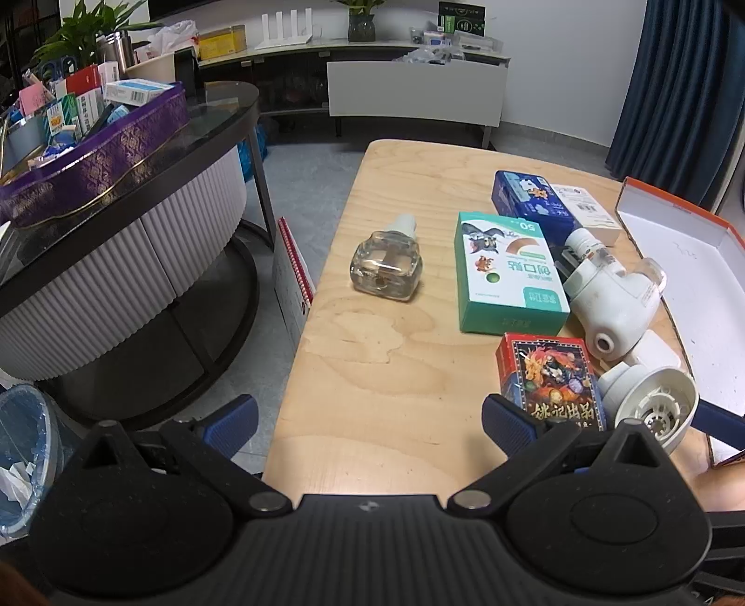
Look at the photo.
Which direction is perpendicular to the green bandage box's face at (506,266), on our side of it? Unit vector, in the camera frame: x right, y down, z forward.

(0.00, -0.66, -0.75)

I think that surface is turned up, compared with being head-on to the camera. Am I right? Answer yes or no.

Yes

